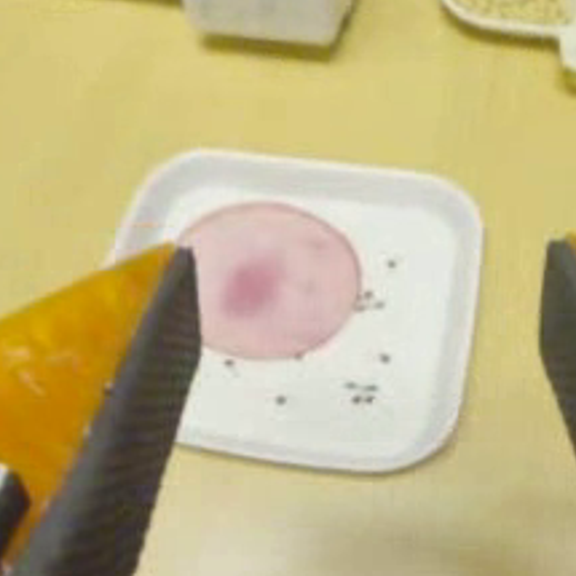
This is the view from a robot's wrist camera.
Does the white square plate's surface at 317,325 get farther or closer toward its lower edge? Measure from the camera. closer
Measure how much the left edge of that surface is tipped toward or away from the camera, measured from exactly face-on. 4° away
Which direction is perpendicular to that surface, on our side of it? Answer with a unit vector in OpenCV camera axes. [-0.10, -0.45, -0.89]
